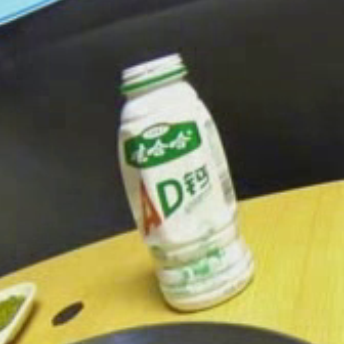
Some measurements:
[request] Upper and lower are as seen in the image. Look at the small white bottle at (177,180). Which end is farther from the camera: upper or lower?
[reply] Lower
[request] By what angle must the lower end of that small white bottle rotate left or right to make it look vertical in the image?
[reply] Turn it 16 degrees left
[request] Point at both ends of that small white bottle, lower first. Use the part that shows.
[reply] (218,302) and (149,60)
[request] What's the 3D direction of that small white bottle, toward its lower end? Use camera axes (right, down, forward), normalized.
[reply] x=0.31, y=0.94, z=0.15
